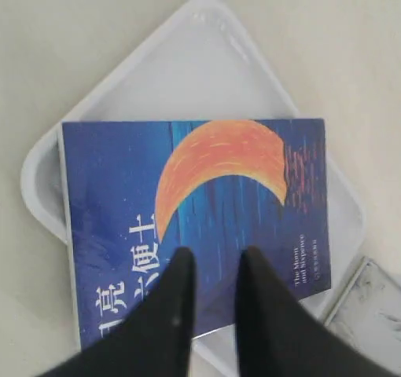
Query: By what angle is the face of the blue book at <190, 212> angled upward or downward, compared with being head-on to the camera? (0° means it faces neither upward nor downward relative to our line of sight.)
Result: 7° downward
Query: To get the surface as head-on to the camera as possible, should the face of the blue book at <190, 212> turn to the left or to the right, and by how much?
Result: turn it 30° to the left
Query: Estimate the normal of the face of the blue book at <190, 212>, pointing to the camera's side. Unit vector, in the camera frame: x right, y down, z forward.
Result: x=0.52, y=0.06, z=-0.85
